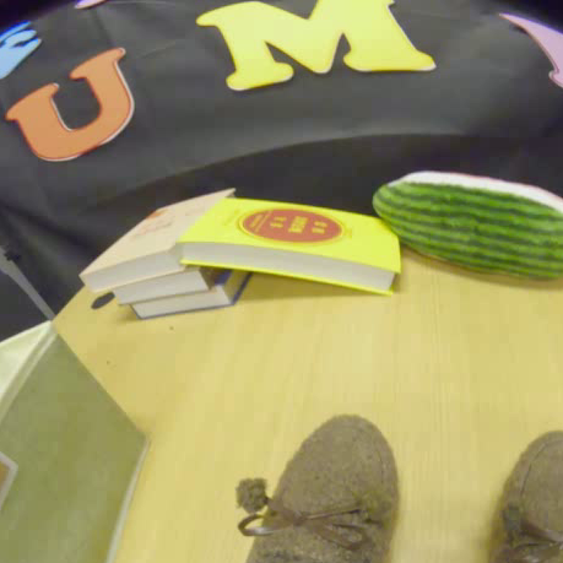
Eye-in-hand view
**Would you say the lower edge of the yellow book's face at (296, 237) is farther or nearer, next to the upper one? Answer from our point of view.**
Nearer.

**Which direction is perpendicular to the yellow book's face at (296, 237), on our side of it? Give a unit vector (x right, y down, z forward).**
[0.09, -0.84, -0.54]

